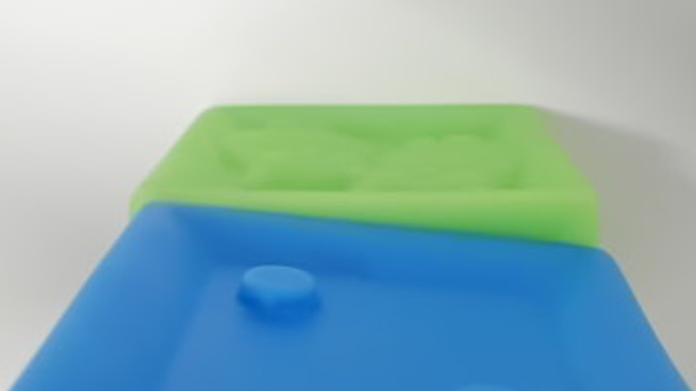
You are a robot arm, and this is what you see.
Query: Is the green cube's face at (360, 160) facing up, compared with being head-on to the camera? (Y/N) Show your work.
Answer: Normal (right, down, forward): (0.02, -0.95, -0.30)
Result: Y
